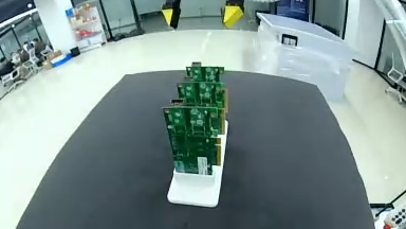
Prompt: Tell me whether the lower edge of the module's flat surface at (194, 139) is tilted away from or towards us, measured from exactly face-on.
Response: away

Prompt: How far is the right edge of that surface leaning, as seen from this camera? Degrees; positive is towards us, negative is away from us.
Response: 11

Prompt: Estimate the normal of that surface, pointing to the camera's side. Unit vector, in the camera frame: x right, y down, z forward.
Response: x=-0.12, y=0.50, z=-0.86

